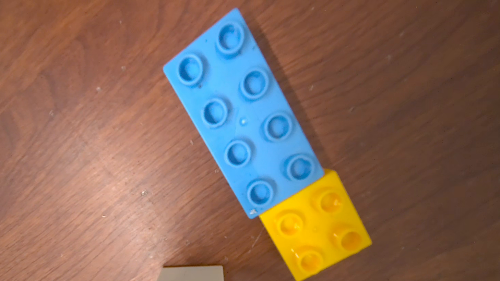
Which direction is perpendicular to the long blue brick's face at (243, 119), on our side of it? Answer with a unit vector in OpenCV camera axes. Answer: (0.14, -0.06, -0.99)
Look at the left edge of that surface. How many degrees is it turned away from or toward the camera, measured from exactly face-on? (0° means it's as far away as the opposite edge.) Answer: toward by 7°
